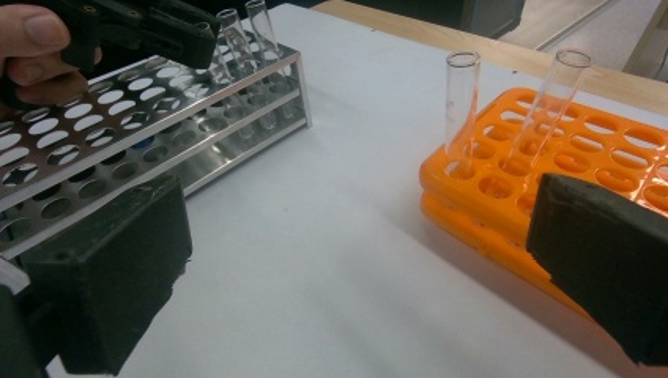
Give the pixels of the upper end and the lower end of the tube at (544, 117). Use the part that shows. (578, 50) and (515, 175)
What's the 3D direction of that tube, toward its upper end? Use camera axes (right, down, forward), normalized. x=-0.19, y=-0.48, z=-0.86
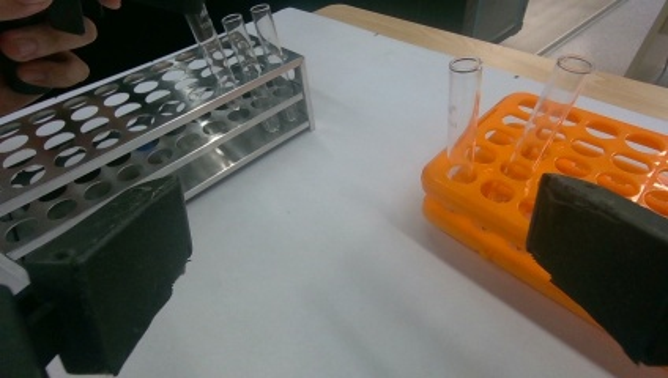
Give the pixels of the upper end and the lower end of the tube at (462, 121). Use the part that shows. (464, 57) and (460, 181)
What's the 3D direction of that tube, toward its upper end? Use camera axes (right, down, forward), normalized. x=-0.23, y=-0.67, z=-0.70
